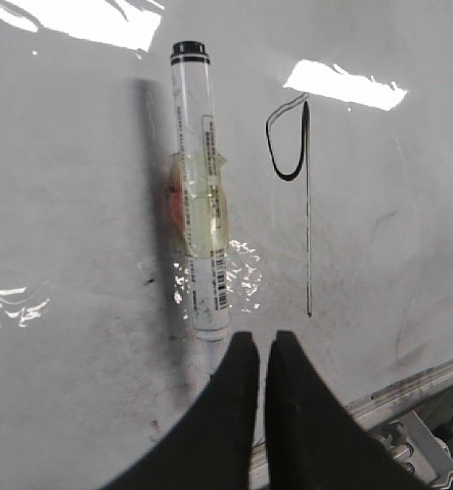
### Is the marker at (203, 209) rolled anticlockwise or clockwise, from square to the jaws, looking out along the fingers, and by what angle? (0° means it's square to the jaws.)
Anticlockwise by 6°.

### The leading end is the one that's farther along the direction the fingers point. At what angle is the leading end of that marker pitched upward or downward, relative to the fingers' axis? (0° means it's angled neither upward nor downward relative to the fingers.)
Up by 74°.

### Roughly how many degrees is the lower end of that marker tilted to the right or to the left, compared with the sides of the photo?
Right by 5°.

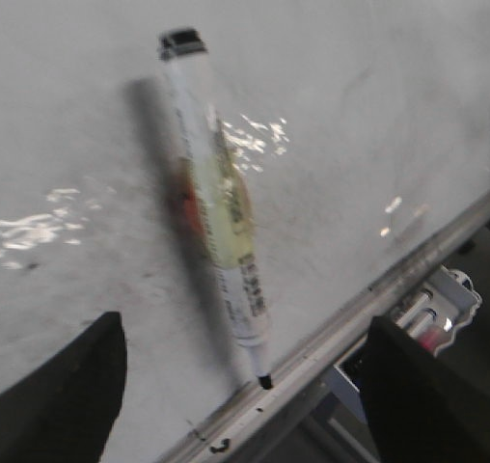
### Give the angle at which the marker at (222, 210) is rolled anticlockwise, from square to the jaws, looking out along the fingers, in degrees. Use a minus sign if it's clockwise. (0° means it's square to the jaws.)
15

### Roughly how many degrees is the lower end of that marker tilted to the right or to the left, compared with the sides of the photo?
Right by 14°.

